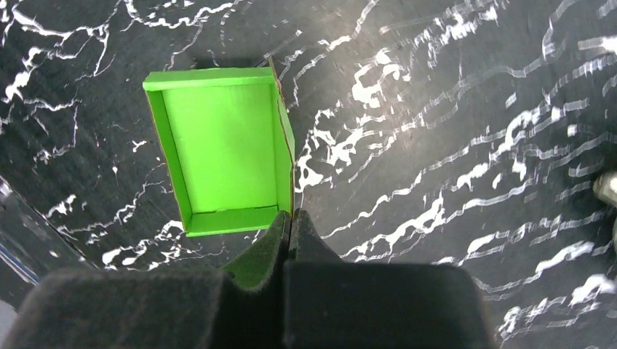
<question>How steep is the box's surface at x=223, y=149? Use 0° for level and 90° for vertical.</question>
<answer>18°</answer>
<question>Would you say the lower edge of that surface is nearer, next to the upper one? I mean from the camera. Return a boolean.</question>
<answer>false</answer>
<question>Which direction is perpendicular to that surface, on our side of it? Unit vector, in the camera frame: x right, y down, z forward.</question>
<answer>(0.20, 0.55, -0.81)</answer>
